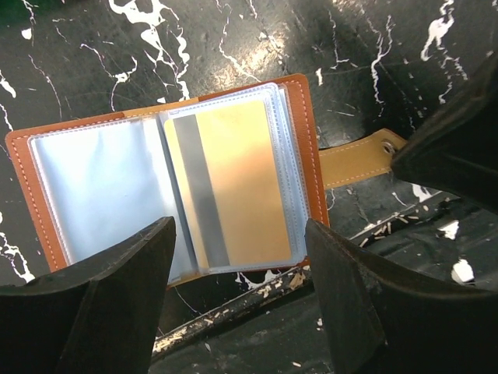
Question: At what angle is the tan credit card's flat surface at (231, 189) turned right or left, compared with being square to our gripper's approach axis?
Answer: 9 deg left

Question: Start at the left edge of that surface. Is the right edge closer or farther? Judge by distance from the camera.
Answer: Closer

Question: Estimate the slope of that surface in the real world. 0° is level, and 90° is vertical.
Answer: 4 deg

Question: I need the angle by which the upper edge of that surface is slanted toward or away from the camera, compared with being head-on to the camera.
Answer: 15 deg toward

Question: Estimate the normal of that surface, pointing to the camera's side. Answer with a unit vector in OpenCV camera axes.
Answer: (-0.11, 0.25, -0.96)

